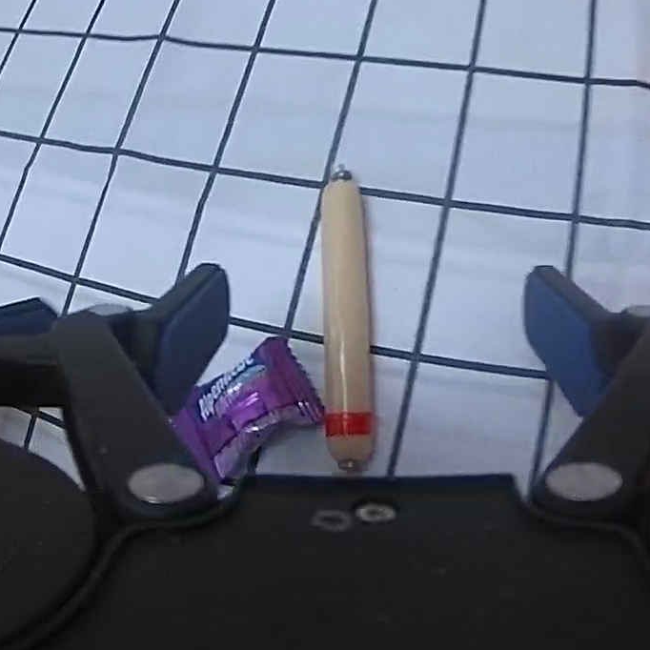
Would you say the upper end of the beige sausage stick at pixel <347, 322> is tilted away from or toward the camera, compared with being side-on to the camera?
Away.
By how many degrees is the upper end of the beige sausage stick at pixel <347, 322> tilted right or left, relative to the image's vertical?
Left by 2°.
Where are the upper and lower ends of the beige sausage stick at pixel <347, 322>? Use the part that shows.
<343, 169> and <352, 474>
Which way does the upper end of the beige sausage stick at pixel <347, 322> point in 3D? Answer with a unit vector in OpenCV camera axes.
[-0.01, -0.96, 0.26]
